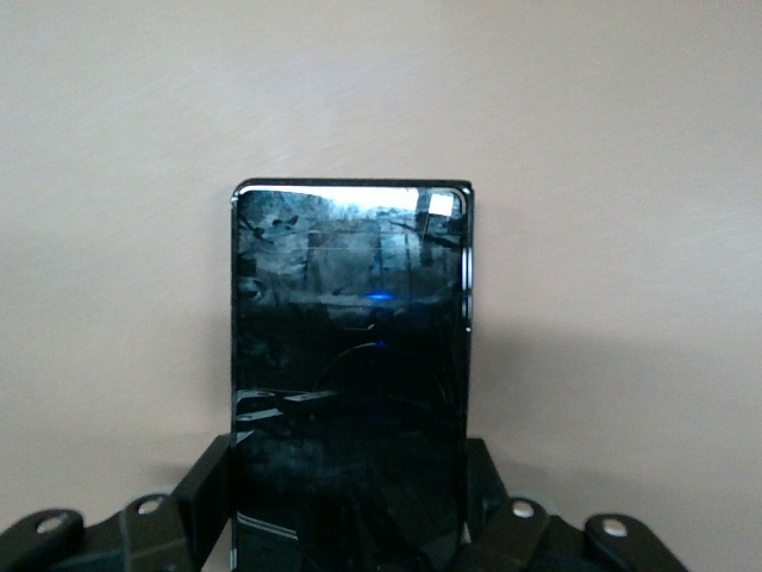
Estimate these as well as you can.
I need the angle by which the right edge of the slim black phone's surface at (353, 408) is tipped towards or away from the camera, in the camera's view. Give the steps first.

Normal (right, down, forward): x=-0.05, y=0.05, z=-1.00
Result: towards by 6 degrees

